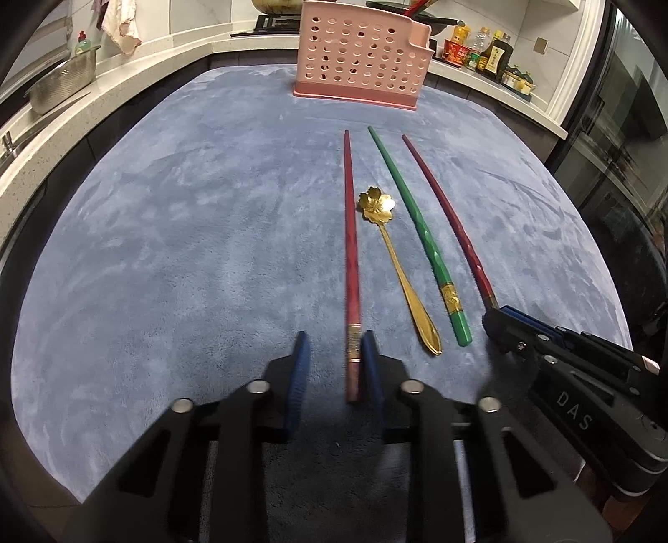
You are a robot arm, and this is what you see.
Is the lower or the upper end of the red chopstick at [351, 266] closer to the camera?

lower

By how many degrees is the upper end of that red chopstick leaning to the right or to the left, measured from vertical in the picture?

left by 1 degree

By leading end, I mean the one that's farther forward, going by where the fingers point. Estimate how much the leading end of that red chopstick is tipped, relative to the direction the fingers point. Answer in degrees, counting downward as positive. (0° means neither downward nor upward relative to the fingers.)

-42

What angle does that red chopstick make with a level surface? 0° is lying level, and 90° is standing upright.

0 degrees

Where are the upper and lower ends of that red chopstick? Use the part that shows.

[346, 130] and [353, 402]

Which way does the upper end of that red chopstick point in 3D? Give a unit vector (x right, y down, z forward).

(0.02, -0.85, 0.53)

